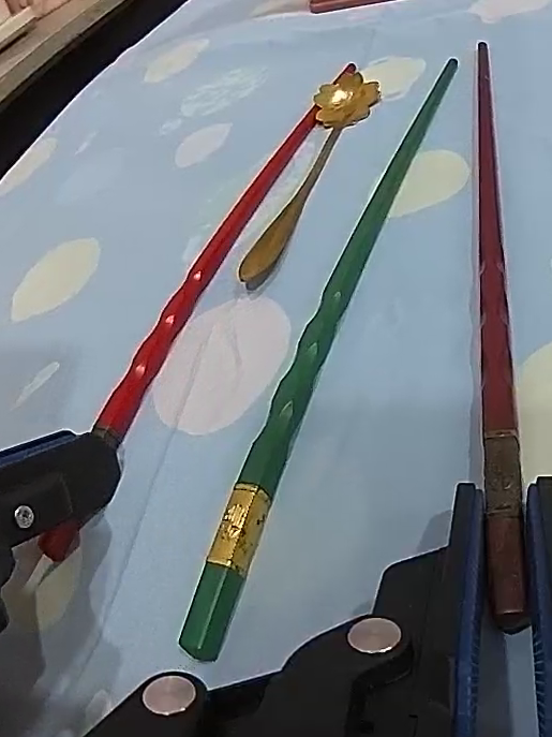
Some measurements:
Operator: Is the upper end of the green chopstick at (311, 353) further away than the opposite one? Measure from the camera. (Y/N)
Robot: Y
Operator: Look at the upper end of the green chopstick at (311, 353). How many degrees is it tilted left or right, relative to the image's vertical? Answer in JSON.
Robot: {"direction": "right", "degrees": 24}
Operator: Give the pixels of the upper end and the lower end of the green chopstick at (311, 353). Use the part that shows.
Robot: (455, 58) and (194, 658)
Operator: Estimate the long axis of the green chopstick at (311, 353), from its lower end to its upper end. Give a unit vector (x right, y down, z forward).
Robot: (0.37, -0.78, 0.51)
